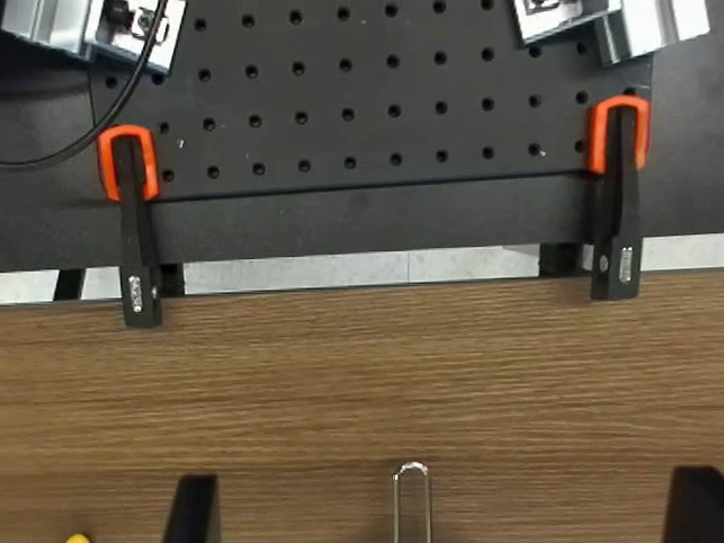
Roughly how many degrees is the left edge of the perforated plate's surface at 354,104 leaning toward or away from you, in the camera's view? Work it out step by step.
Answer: Normal (right, down, forward): [0.03, 0.10, -0.99]
Result: 1° toward
